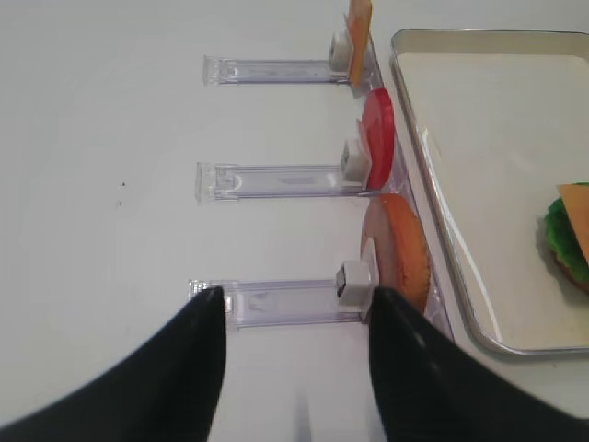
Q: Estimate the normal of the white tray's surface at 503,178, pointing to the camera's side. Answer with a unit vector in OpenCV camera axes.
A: x=0.02, y=-0.54, z=-0.84
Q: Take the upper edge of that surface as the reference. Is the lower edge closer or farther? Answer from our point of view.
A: Closer
